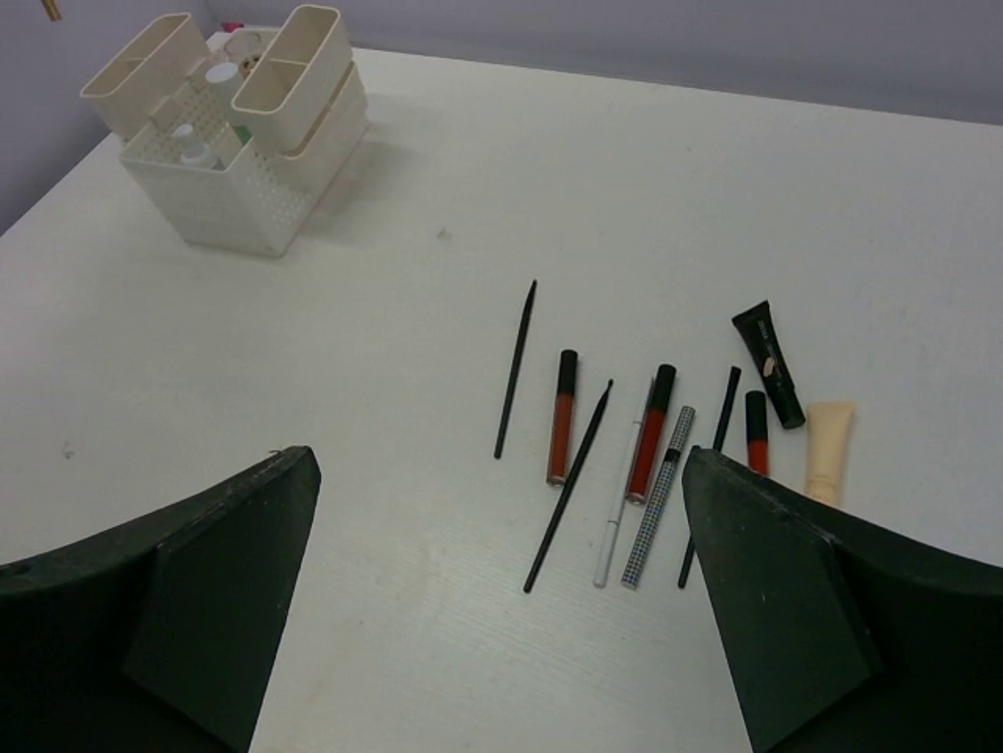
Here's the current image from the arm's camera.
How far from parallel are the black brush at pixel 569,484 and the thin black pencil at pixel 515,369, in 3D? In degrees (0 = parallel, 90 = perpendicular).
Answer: 14°
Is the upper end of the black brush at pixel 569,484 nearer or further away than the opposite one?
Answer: further away
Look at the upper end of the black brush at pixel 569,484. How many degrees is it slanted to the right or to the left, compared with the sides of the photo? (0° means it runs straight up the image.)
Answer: 22° right
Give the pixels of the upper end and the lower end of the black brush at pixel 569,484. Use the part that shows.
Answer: 612,380 and 525,592
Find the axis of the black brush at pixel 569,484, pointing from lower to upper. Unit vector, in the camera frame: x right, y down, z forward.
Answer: x=0.41, y=-0.80, z=0.44
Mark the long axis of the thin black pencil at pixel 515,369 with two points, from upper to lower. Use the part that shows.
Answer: 533,279 and 496,459
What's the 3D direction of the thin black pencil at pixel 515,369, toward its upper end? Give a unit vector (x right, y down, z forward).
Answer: x=0.18, y=-0.84, z=0.50
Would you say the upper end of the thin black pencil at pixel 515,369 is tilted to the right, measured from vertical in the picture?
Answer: yep
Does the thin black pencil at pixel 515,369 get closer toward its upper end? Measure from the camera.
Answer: nope
